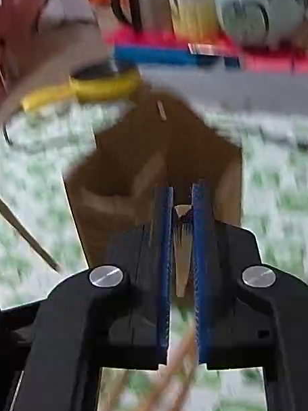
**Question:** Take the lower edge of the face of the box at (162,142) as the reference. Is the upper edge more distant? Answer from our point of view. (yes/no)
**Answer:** No.

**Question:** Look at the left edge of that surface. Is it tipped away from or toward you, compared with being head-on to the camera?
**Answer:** Away.

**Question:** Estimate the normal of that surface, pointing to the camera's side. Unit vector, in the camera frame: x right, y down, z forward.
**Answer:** (-0.42, 0.51, -0.75)

